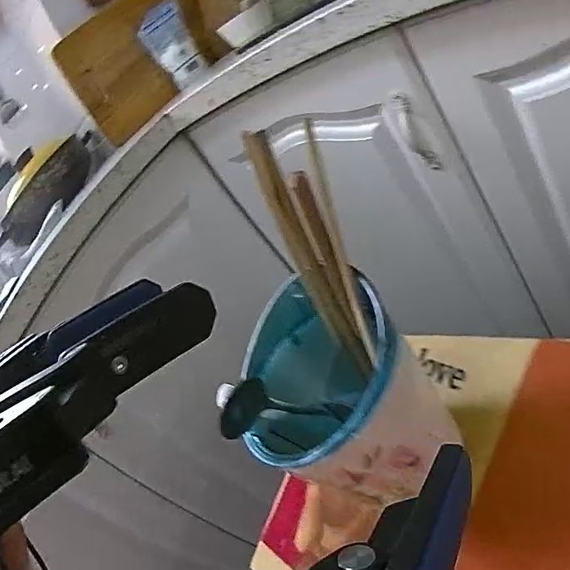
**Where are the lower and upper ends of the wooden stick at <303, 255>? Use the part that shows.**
<365, 378> and <249, 130>

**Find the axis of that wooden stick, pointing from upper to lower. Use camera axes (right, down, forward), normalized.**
[0.46, 0.85, 0.25]

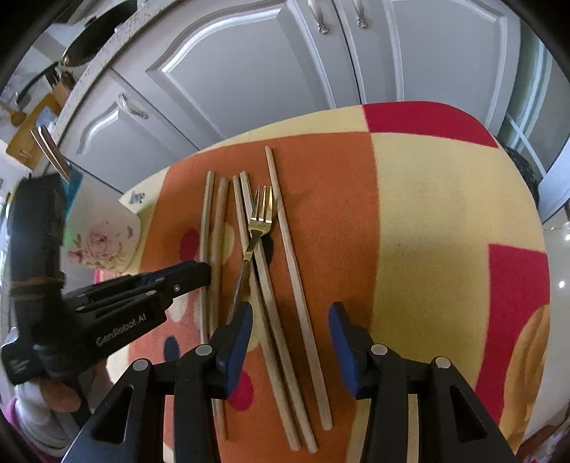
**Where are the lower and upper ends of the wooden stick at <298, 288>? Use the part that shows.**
<328, 430> and <266, 146>

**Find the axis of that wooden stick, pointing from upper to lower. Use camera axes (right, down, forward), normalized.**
[0.19, 0.87, -0.45]

